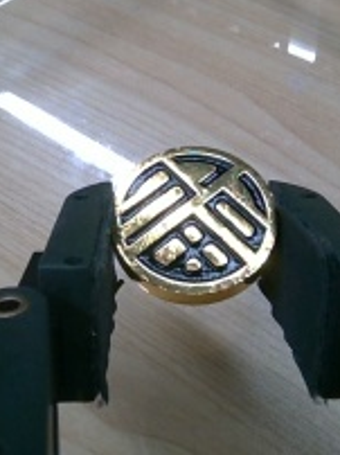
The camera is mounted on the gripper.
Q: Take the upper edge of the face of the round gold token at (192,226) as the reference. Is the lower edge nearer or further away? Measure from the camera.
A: nearer
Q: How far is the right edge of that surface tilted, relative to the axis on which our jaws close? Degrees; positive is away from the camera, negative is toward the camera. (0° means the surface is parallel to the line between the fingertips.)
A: -7
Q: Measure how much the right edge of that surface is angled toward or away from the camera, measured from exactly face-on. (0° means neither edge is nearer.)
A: 2 degrees toward the camera
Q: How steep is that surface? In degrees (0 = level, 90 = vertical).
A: 4 degrees
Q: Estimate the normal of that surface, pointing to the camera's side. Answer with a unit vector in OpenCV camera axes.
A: (-0.08, -0.43, -0.90)
